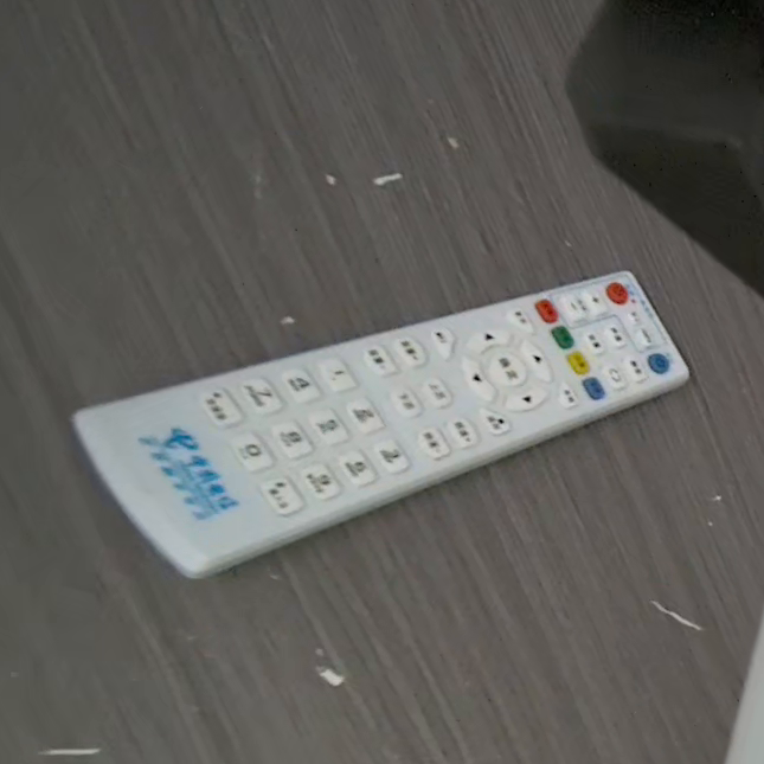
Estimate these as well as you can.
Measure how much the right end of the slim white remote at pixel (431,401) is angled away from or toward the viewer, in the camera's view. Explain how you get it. Ends: right (666,317); left (125,512)
Axis, left to right (right, down, forward): x=0.86, y=-0.38, z=0.34
Result: Away from the viewer by 23°.
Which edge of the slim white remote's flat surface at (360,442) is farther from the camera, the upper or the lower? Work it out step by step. Normal (right, down, forward): x=0.18, y=-0.39, z=-0.90
Result: The upper edge.
